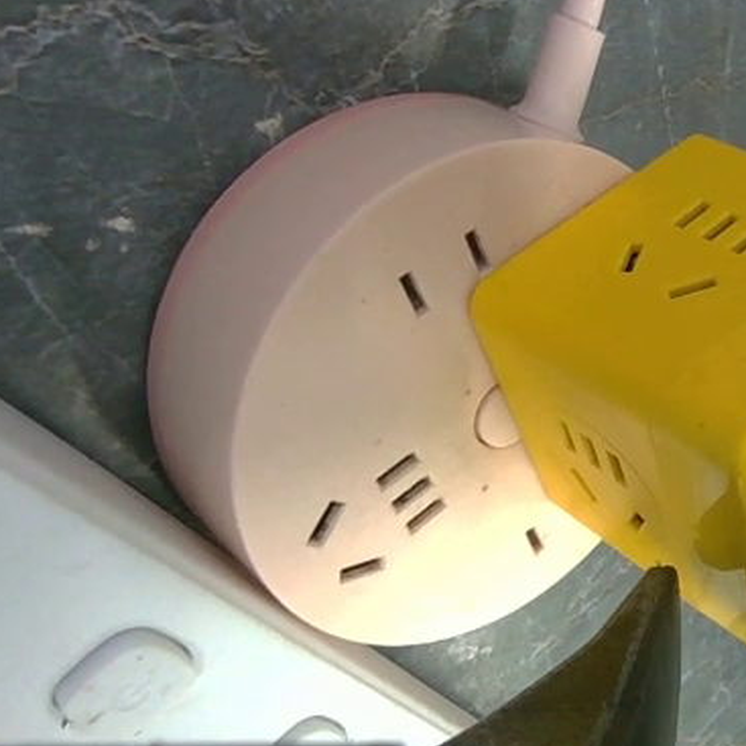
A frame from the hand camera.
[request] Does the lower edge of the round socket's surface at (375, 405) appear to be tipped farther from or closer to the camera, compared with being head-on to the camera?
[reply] farther
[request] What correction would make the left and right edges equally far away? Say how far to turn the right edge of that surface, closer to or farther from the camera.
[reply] turn it closer to the camera by 32 deg
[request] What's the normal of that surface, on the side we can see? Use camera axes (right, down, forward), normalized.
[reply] (0.49, 0.35, -0.80)
